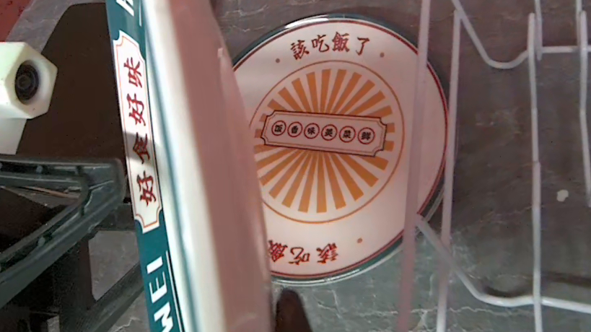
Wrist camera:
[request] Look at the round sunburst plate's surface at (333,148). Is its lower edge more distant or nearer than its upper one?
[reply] nearer
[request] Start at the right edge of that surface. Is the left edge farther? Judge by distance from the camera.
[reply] yes
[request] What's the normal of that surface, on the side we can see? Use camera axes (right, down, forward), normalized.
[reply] [-0.34, -0.41, -0.85]
